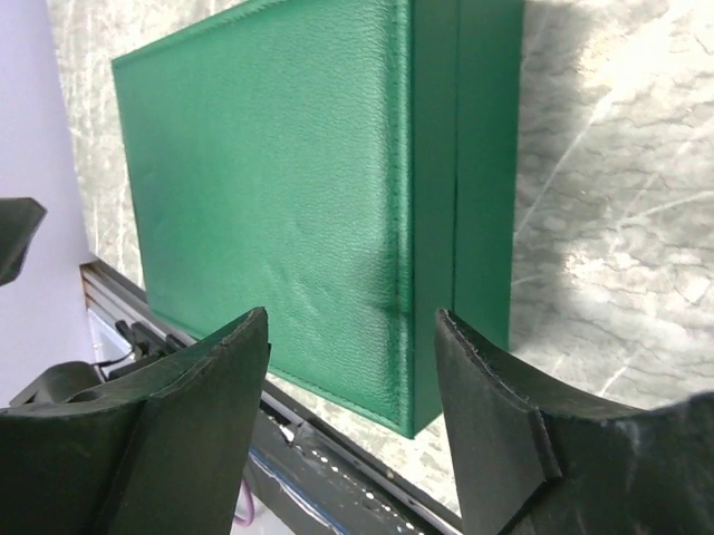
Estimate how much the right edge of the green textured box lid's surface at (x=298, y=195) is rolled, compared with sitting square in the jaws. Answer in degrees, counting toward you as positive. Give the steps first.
Normal (right, down, forward): [-0.65, 0.22, -0.73]
Line between the fingertips: [1.00, 0.00, -0.03]
Result: 39

